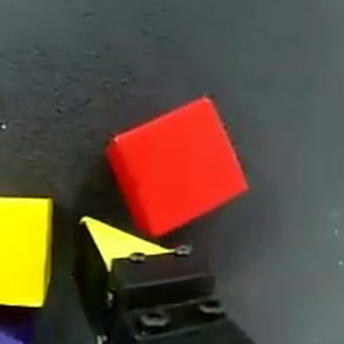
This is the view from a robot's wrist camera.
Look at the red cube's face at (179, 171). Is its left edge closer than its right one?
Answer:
yes
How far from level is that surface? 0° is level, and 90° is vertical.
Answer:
0 degrees
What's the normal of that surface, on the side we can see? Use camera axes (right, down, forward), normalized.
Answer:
x=0.25, y=-0.08, z=-0.96
